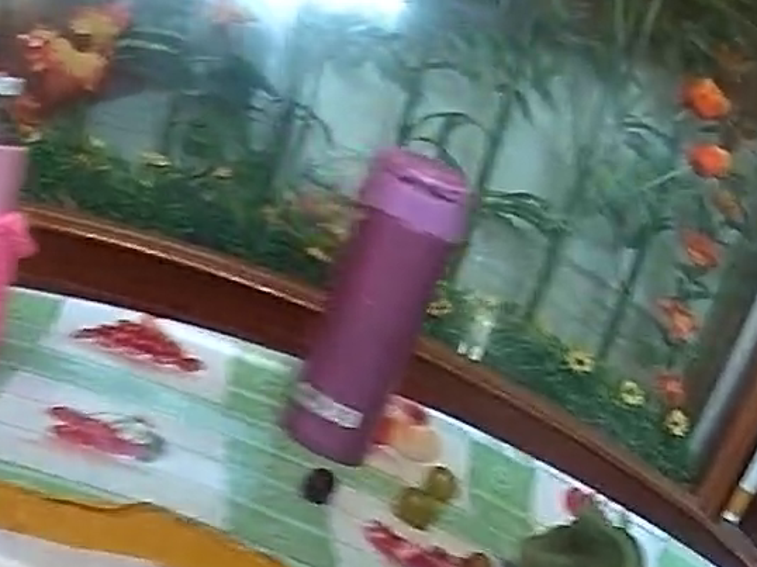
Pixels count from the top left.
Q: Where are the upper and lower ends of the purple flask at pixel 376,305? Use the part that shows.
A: 426,156 and 319,455
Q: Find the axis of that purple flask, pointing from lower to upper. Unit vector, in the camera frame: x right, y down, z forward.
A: (0.37, -0.92, -0.10)
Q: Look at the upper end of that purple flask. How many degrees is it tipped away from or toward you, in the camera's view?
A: 7 deg toward me
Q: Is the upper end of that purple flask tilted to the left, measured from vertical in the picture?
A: No
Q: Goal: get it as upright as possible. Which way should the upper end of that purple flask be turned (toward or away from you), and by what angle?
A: 0 deg
